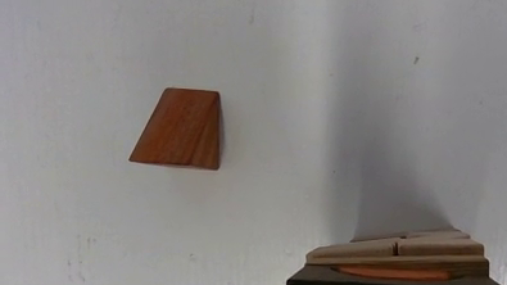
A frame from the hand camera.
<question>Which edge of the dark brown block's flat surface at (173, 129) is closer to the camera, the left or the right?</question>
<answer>Right.</answer>
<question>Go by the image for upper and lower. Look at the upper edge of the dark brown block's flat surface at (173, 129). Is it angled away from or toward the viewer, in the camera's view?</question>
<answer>Away.</answer>
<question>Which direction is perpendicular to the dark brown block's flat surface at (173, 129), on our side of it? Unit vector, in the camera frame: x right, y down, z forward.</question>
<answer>[-0.12, -0.77, -0.62]</answer>
